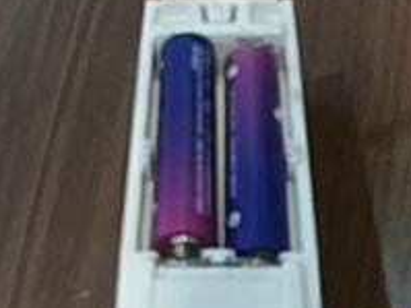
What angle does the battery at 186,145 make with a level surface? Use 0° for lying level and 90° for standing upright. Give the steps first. Ends: upper 188,34; lower 184,257
Axis, lower to upper (right, down, forward): (0.00, -0.80, 0.60)
Up: (-0.52, -0.45, -0.73)
Result: 5 degrees
